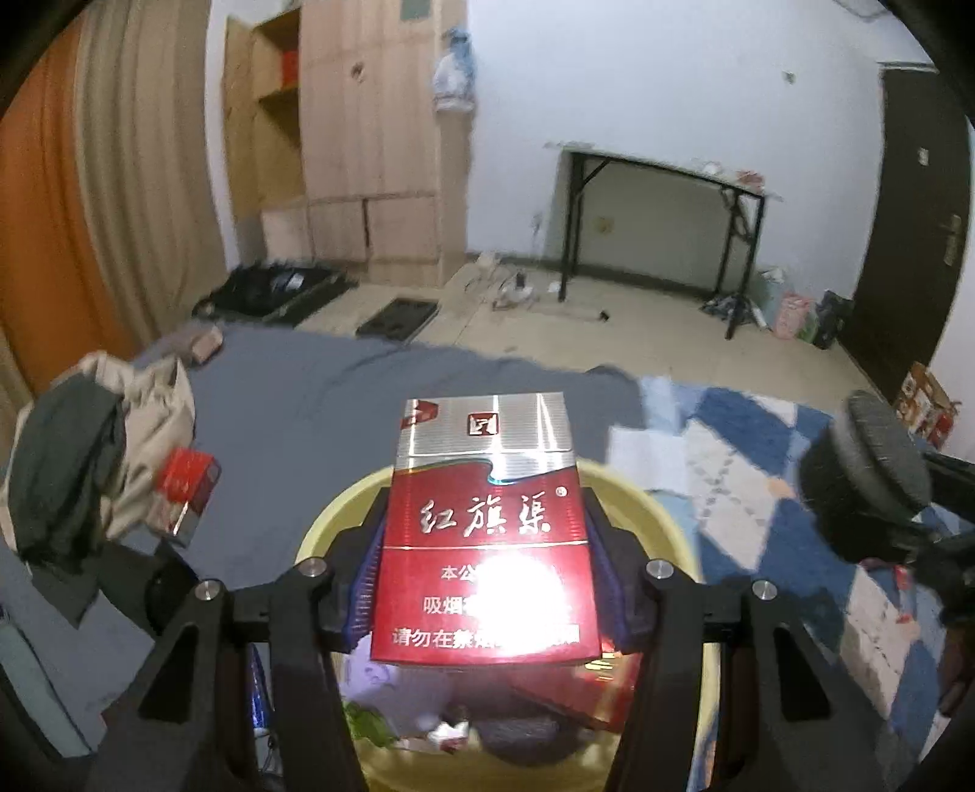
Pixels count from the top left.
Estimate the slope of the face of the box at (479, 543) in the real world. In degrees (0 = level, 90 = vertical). 2 degrees
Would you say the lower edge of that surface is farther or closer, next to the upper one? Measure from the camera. Closer
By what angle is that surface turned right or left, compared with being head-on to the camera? Left by 2 degrees
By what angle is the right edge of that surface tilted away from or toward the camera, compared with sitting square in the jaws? Toward by 3 degrees
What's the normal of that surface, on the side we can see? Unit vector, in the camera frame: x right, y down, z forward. [-0.02, -0.72, -0.70]
